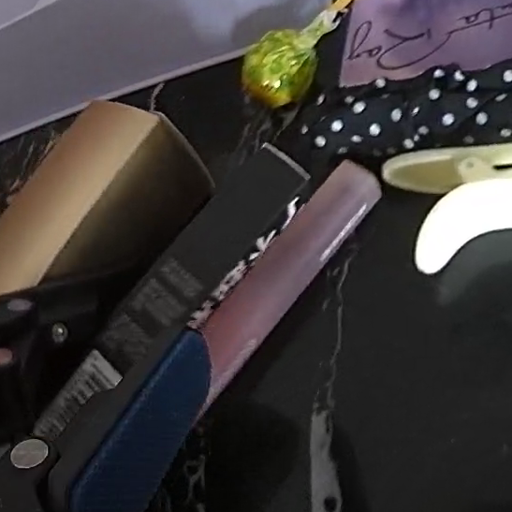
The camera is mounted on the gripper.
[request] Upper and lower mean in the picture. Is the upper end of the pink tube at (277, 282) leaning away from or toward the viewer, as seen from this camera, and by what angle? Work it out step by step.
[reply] Ends: upper (367, 170); lower (188, 395)
Axis, lower to upper (right, down, forward): [0.63, -0.75, 0.21]
Result: away by 12 degrees
